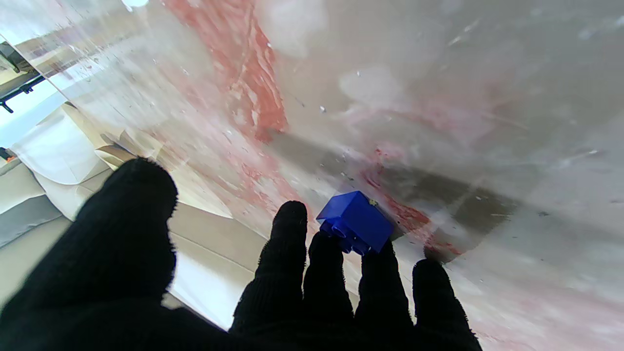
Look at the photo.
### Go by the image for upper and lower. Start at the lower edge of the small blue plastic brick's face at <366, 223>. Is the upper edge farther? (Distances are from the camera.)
yes

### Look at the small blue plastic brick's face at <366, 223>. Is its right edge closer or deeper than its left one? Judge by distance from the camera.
deeper

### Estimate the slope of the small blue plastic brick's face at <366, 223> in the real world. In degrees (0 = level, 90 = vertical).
79°

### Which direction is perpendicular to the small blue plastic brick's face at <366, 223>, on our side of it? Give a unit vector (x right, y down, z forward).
(0.56, -0.33, -0.76)

